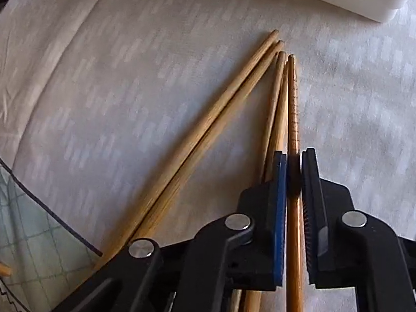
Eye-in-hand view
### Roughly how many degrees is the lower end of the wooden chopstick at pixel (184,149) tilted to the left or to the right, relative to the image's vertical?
left by 37 degrees

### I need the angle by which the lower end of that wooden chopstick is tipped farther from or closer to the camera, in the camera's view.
farther by 6 degrees

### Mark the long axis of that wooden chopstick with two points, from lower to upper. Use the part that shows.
(99,270) and (278,31)

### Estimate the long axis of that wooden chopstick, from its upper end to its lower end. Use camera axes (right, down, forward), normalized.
(-0.60, 0.80, 0.05)

